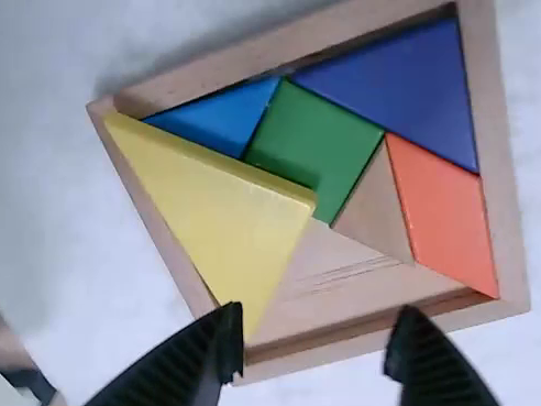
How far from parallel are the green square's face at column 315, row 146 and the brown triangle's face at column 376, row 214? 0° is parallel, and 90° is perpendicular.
1 degree

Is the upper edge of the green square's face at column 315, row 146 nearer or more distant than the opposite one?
nearer

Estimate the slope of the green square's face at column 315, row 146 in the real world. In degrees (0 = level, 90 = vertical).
4 degrees

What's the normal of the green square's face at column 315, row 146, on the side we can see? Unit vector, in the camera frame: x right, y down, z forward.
x=-0.10, y=0.37, z=-0.93

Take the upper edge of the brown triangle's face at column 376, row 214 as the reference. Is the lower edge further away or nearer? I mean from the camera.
further away

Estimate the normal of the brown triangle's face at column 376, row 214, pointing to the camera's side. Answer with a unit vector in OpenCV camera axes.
x=-0.09, y=0.35, z=-0.93

